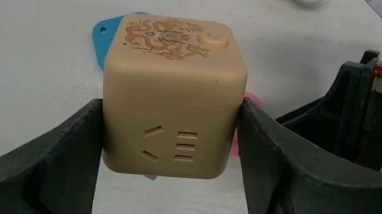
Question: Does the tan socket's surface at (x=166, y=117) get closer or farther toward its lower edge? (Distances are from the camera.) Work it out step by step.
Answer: Normal (right, down, forward): [0.01, 0.50, -0.87]
Result: Farther

